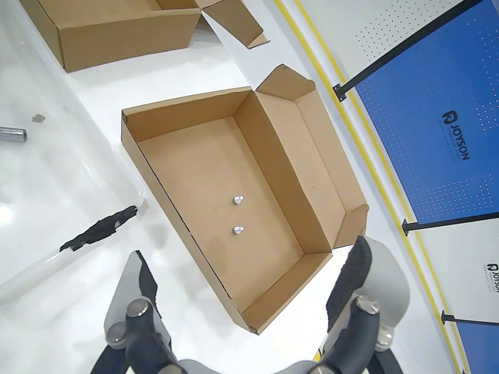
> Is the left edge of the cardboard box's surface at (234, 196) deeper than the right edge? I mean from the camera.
No.
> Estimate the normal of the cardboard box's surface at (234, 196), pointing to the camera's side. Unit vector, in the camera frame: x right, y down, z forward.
x=0.51, y=-0.29, z=-0.81
